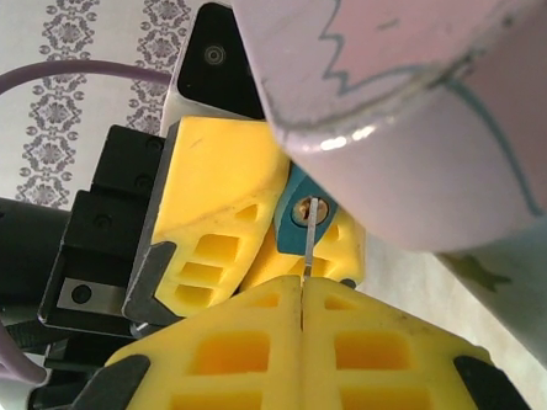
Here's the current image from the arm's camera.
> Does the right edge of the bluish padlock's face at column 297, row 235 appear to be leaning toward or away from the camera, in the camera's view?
Away
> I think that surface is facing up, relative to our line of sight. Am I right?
Nope
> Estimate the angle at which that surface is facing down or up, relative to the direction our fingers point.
Down by 1°
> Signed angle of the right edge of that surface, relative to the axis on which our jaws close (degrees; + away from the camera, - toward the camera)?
11
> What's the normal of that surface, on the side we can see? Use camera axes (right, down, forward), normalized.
x=0.14, y=0.59, z=-0.80
